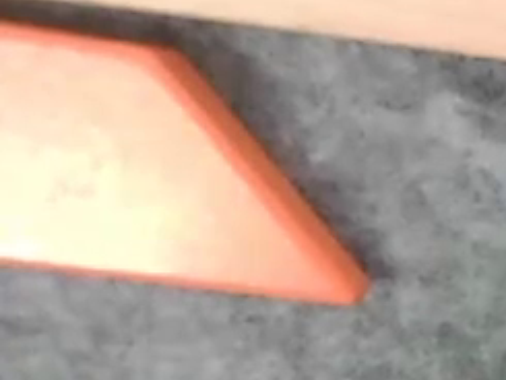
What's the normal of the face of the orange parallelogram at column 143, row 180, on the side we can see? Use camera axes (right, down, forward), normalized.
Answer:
(-0.27, 0.16, -0.95)
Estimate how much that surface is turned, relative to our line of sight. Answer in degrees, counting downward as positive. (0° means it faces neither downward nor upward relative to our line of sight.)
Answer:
9
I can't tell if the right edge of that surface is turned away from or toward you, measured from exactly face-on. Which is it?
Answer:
toward me
